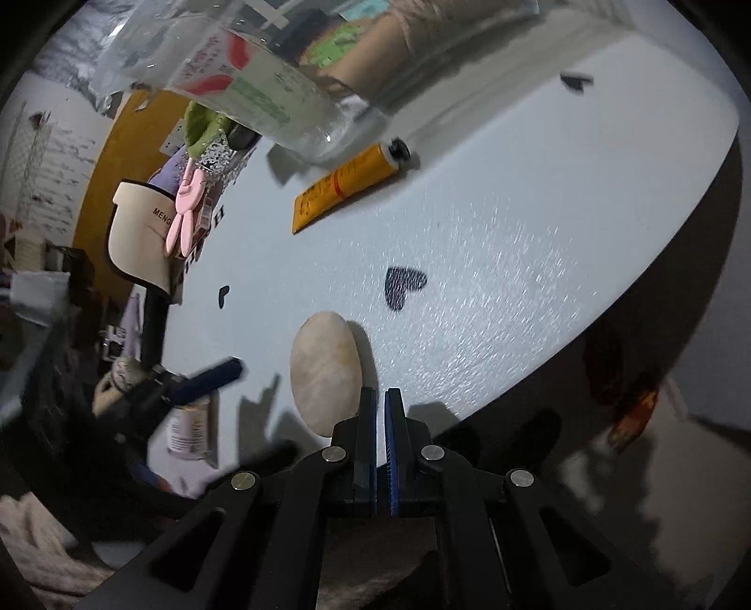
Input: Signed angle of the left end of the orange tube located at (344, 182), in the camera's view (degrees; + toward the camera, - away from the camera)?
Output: -34
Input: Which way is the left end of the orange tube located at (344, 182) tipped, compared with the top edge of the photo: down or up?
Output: Down
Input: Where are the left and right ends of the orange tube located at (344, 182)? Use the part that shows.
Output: (285, 223) and (406, 147)
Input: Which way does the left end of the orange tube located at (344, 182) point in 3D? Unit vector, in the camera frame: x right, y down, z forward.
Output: x=-0.77, y=0.22, z=0.59
